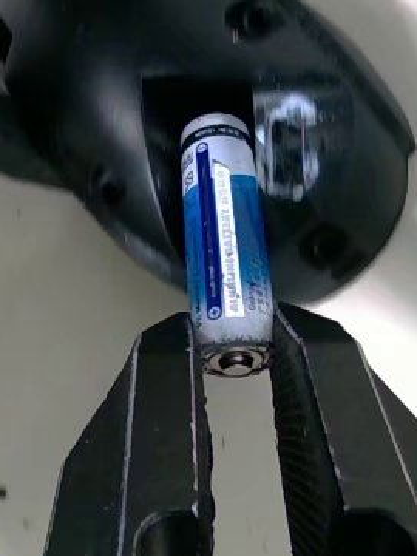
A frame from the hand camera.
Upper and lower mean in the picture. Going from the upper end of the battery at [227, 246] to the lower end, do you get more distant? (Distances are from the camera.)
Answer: No
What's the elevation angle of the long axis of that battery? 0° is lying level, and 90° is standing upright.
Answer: 25 degrees
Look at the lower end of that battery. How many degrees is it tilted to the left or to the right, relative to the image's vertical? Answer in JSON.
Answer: {"direction": "right", "degrees": 5}
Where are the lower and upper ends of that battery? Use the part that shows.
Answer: [237, 376] and [216, 113]
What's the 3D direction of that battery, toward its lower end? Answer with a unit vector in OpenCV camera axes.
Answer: x=0.05, y=0.88, z=-0.48
